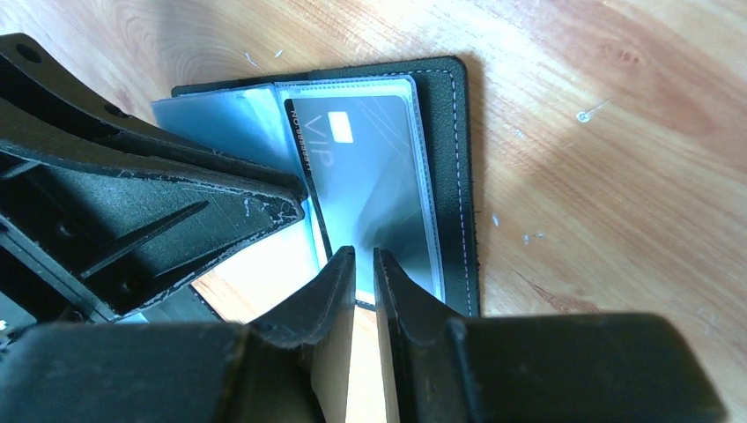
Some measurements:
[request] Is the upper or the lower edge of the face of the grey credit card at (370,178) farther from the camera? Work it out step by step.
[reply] Normal (right, down, forward): [-0.54, 0.44, -0.71]
Result: lower
